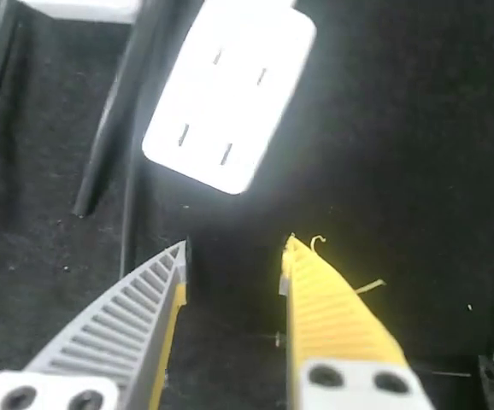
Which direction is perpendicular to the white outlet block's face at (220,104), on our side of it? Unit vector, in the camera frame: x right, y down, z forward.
x=0.11, y=0.18, z=-0.98
